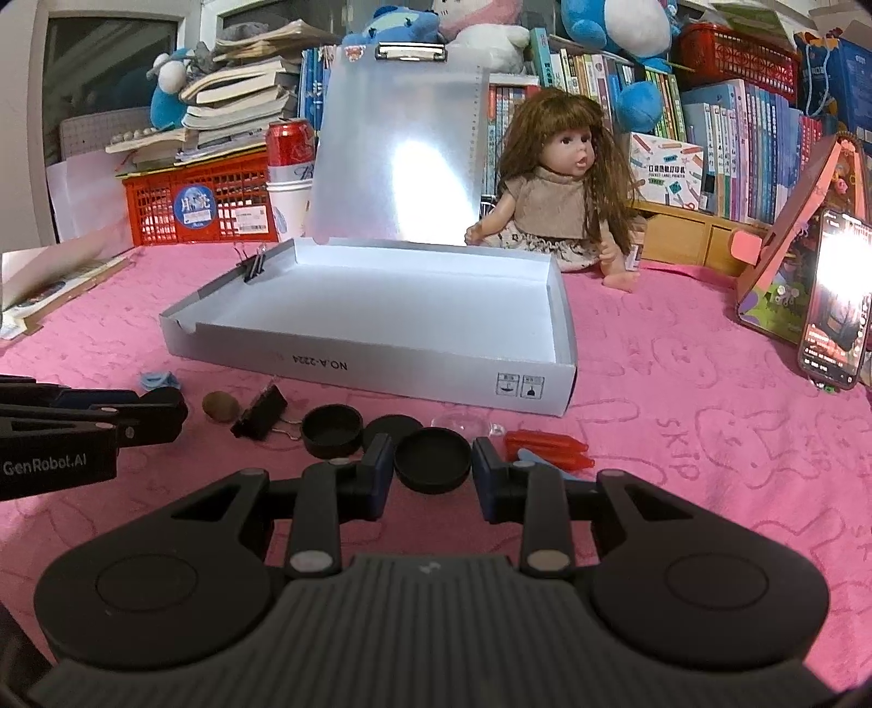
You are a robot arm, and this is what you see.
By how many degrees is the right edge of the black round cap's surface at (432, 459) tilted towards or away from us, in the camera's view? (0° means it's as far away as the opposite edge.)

Towards us by 3 degrees

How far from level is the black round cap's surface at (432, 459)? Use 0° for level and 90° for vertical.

48 degrees

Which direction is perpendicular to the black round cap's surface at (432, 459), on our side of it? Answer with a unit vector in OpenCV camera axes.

x=-0.05, y=-0.20, z=-0.98

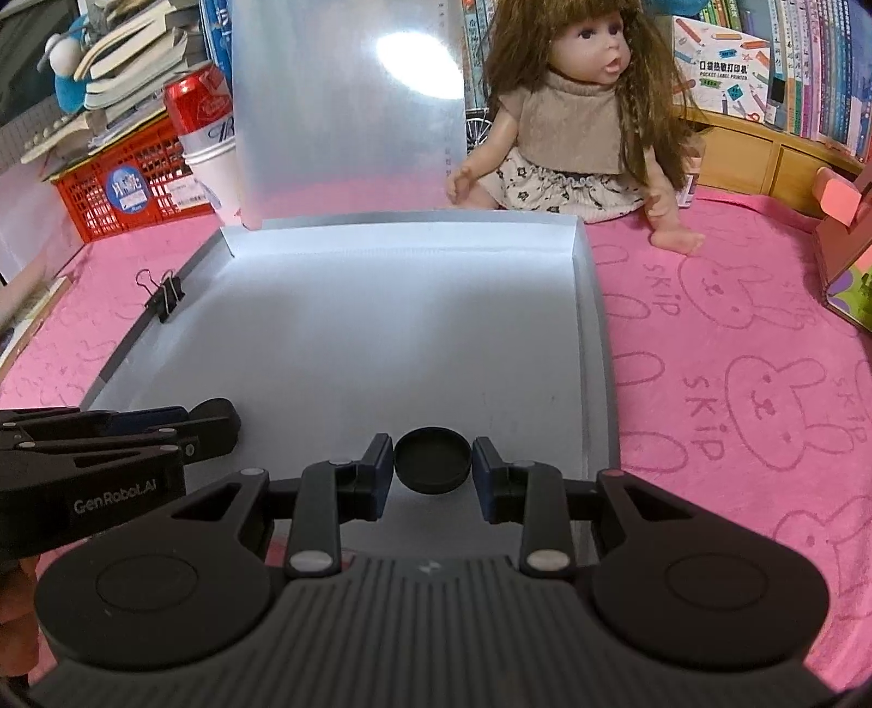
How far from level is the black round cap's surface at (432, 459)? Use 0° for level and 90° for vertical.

33 degrees

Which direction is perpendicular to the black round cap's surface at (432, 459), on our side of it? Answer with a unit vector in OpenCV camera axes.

x=0.08, y=-0.16, z=-0.98

